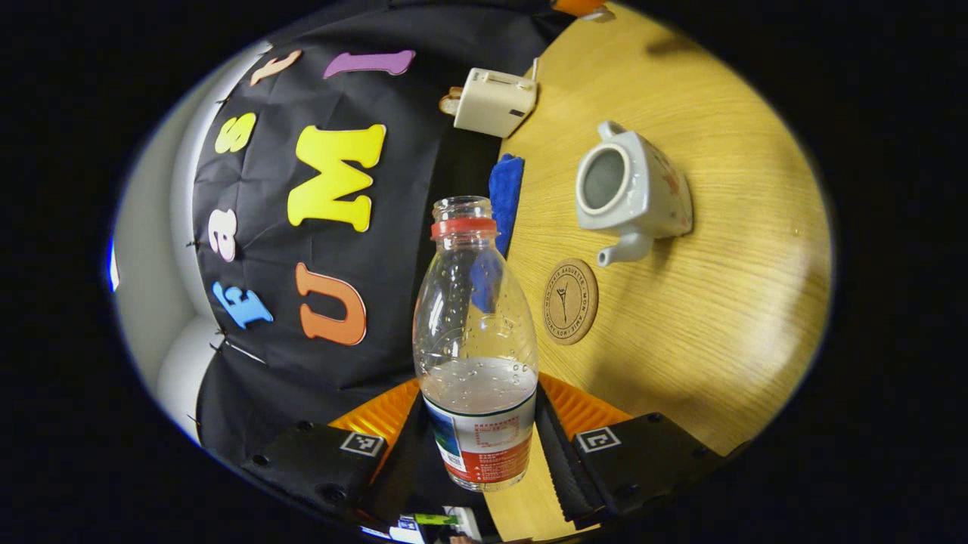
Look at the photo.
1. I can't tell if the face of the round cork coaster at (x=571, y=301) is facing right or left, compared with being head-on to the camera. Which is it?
left
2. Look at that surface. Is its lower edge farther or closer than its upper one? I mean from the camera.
closer
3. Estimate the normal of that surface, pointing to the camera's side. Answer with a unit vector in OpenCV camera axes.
x=-0.96, y=-0.15, z=-0.23
